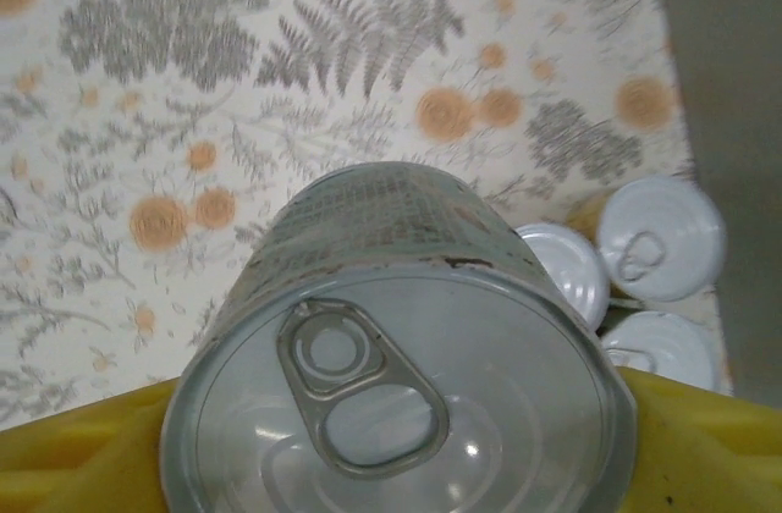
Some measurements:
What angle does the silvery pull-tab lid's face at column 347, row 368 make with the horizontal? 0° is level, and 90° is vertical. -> 27°.
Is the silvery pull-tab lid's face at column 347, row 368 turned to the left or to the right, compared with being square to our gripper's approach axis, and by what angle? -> To the right by 7°.
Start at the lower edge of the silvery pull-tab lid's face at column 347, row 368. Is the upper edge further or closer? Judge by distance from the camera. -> Closer.
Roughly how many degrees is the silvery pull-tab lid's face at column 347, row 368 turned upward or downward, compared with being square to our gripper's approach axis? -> Upward by 4°.
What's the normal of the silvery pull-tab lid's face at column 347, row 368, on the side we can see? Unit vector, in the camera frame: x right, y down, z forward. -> [0.12, 0.43, -0.90]
